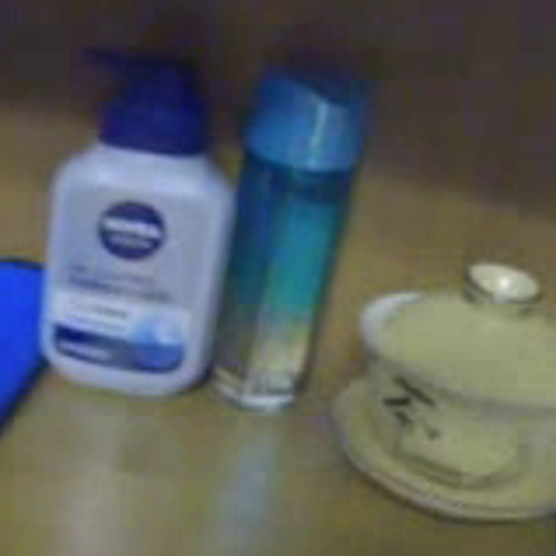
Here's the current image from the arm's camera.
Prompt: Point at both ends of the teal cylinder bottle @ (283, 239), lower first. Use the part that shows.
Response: (252, 407) and (313, 73)

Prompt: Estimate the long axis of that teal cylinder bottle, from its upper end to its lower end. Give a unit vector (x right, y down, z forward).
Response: x=-0.15, y=0.88, z=0.45

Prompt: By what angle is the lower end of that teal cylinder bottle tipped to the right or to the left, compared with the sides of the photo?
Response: 10° left

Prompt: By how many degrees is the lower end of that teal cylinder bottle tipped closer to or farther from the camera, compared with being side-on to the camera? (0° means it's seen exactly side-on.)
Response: 25° farther

